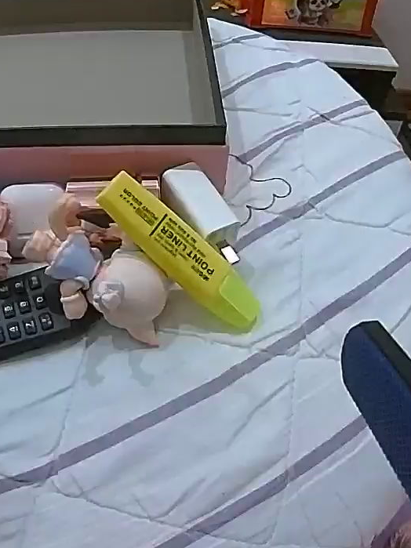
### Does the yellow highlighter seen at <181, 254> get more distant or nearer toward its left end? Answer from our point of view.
Nearer

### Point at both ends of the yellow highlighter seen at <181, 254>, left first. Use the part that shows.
<108, 184> and <254, 323>

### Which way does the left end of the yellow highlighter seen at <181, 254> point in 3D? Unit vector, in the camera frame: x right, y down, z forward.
[-0.70, -0.66, -0.26]

